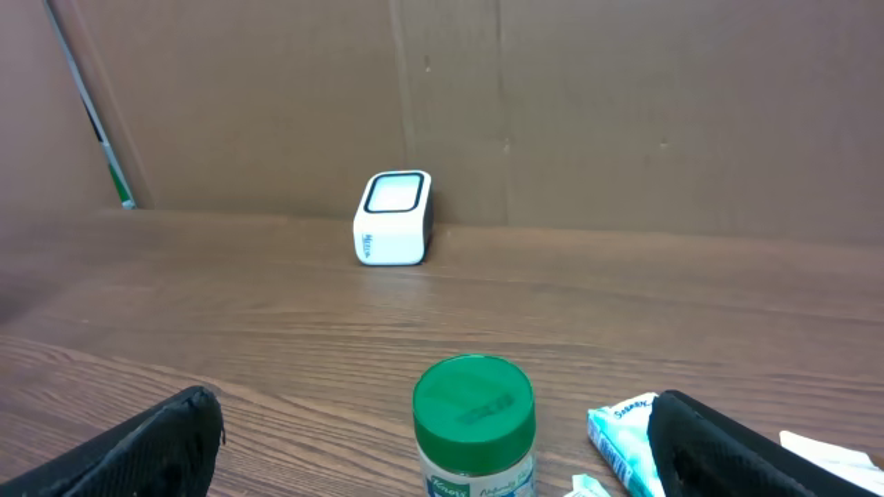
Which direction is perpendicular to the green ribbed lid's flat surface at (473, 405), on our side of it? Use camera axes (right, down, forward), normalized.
x=-0.10, y=-0.88, z=-0.46
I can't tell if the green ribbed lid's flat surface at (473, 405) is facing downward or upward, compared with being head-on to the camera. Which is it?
Up
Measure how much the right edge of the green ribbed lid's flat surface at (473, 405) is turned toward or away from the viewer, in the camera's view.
5° toward
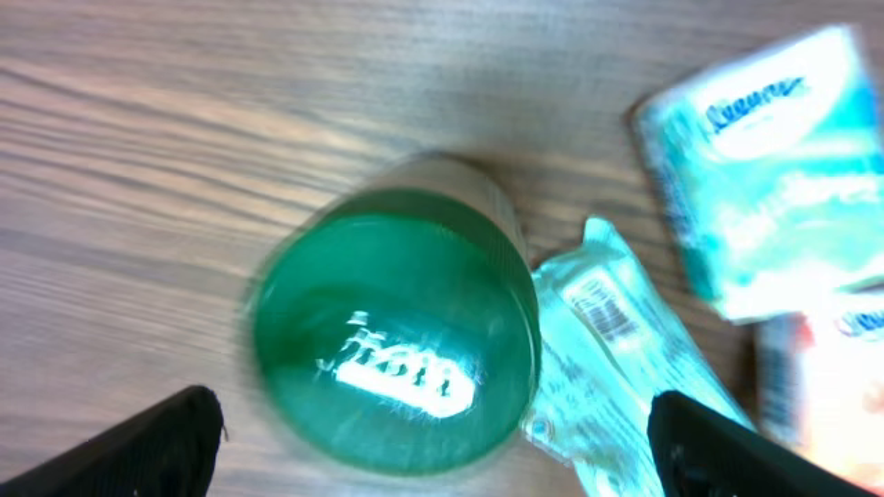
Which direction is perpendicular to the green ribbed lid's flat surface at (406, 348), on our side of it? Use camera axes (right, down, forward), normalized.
x=-0.10, y=0.32, z=-0.94
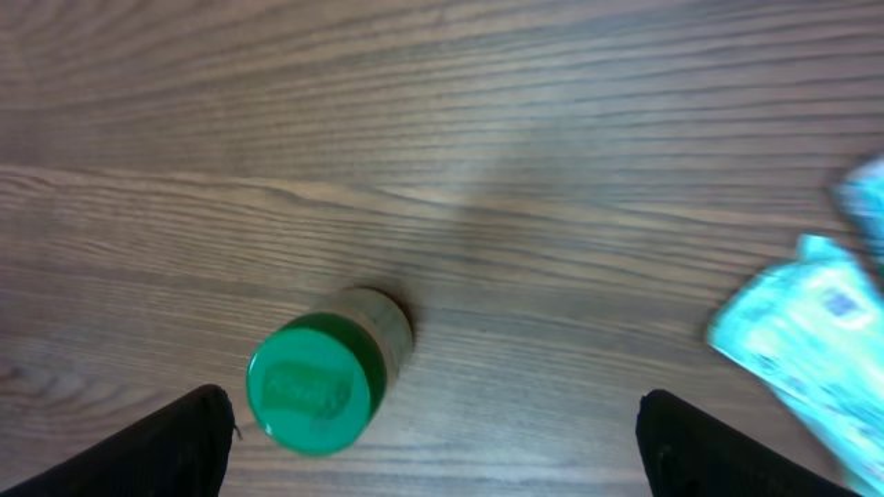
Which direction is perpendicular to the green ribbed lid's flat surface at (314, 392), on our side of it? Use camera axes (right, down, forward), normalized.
x=-0.16, y=0.13, z=-0.98
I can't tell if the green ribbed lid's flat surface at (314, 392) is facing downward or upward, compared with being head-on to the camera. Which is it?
Down
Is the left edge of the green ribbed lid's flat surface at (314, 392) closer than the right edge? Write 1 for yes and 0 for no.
0
